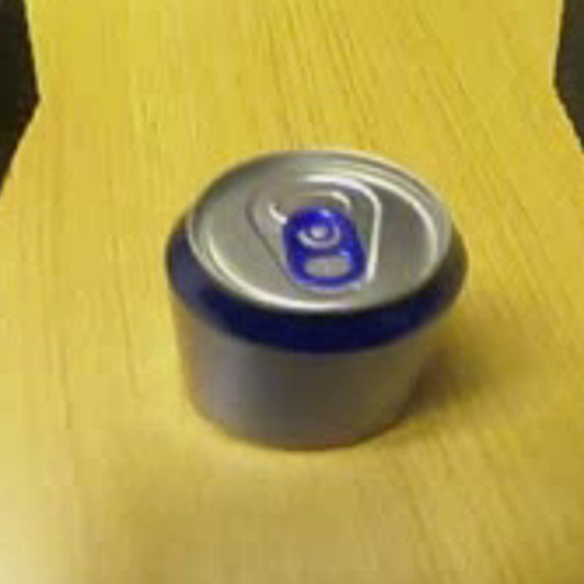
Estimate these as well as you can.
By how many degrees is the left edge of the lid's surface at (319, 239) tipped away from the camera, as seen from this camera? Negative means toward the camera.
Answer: -5
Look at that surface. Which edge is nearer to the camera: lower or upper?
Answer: lower
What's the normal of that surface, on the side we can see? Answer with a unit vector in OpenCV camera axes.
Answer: (0.06, -0.26, -0.96)
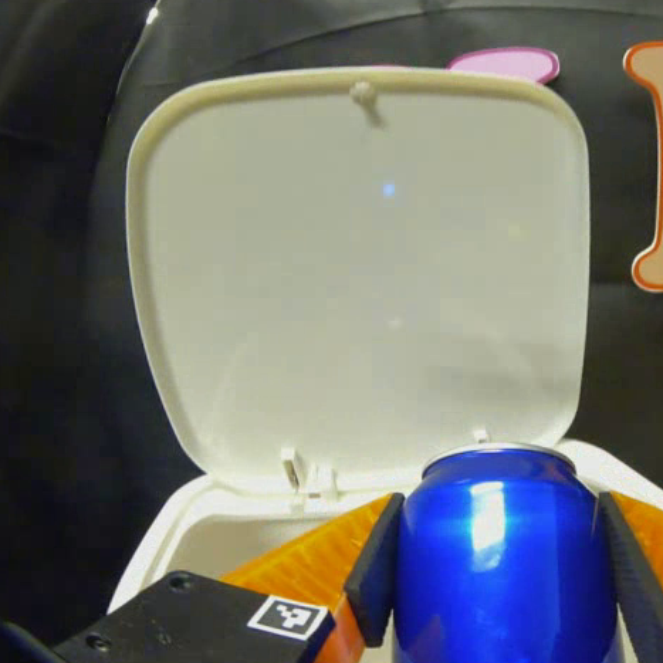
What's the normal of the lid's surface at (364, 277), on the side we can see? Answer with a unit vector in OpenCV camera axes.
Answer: (-0.03, 0.26, -0.96)
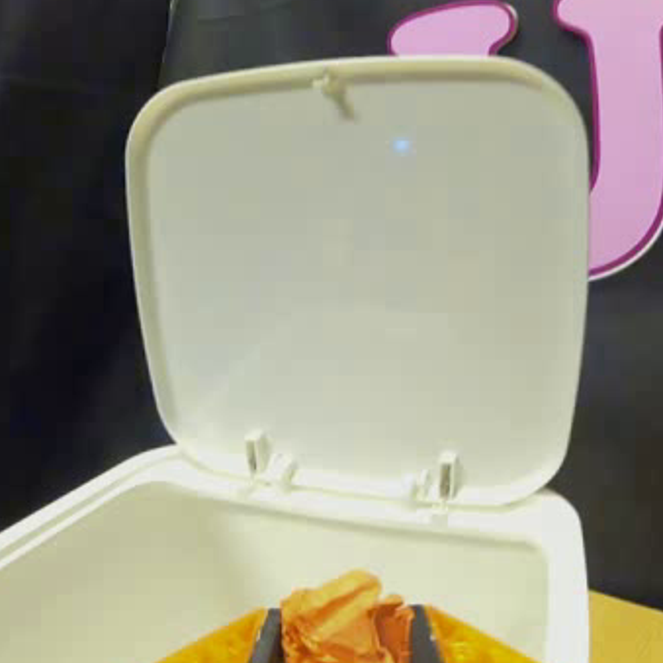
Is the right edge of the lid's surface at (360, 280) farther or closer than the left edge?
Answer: closer
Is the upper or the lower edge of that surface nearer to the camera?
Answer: upper
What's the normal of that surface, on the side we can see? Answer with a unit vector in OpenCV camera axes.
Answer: (-0.33, 0.30, -0.90)
